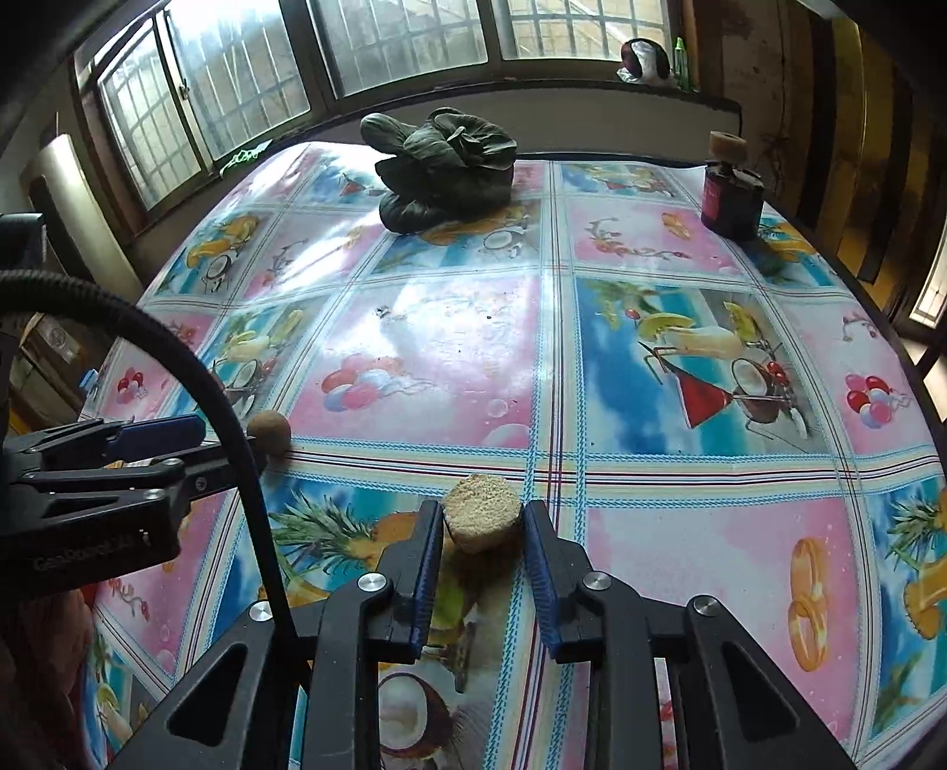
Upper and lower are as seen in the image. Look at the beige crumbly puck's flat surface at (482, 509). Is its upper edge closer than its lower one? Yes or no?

No.

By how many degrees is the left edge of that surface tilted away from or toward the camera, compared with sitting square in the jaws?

4° away from the camera.

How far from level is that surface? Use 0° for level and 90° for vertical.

9°.

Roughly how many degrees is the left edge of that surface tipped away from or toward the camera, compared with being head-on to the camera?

3° away from the camera.

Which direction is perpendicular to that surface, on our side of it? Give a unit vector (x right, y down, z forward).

(-0.06, -0.74, -0.67)

